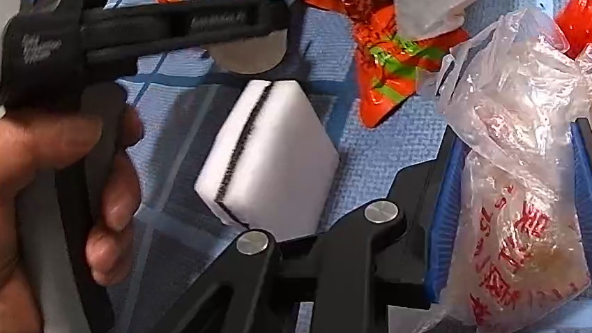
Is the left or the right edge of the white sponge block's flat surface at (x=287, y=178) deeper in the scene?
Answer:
Right
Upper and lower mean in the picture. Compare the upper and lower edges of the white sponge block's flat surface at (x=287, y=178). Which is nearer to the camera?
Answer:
Upper
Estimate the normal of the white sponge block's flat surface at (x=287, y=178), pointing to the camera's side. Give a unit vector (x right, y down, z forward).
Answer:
[0.78, 0.10, -0.61]
